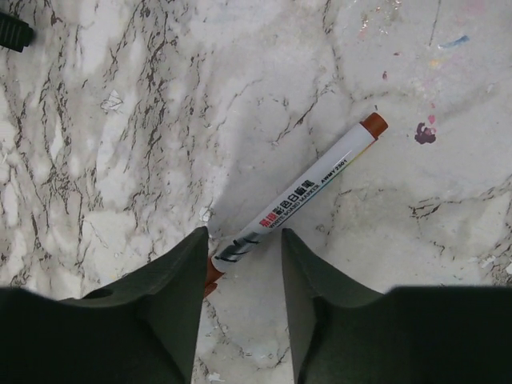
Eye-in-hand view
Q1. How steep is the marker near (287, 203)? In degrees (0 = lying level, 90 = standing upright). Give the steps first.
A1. Ends: right (383, 119); left (195, 285)
Axis, left to right (right, down, forward): (0.70, -0.65, -0.29)
Up: (-0.14, 0.26, -0.96)
Result: 1°

